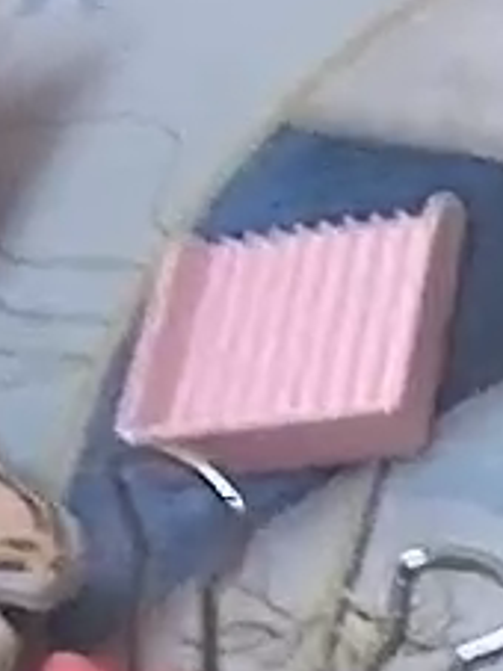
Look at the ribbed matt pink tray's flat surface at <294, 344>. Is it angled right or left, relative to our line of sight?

Left.

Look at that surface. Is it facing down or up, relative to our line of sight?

Up.

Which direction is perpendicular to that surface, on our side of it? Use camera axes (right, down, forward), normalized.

x=-0.46, y=-0.66, z=-0.60

